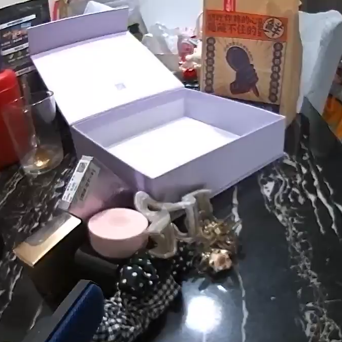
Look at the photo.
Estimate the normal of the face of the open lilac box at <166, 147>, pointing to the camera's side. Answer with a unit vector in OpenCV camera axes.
(-0.10, -0.85, -0.51)
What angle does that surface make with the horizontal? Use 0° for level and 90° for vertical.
0 deg.
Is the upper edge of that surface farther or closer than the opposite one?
Farther.
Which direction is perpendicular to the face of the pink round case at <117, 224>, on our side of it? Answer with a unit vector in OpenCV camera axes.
(0.03, -0.92, -0.39)
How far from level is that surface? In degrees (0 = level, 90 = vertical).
11 deg.
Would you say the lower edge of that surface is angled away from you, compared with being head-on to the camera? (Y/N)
N
